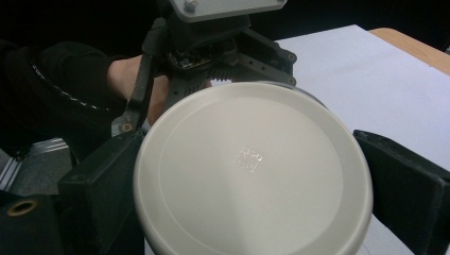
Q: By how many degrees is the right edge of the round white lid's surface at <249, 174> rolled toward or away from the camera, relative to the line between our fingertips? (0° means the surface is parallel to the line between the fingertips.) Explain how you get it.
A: Normal (right, down, forward): [0.01, -0.57, -0.82]
Line between the fingertips: [1.00, 0.01, 0.01]
Result: 0 degrees.
